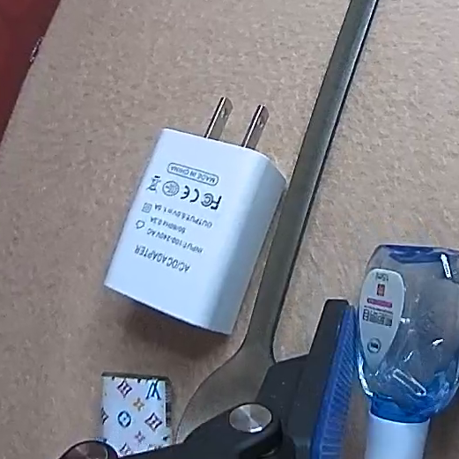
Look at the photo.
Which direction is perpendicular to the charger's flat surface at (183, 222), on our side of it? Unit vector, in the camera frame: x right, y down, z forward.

[-0.38, -0.26, -0.89]

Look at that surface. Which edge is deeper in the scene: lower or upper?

Upper

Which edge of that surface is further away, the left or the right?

Left

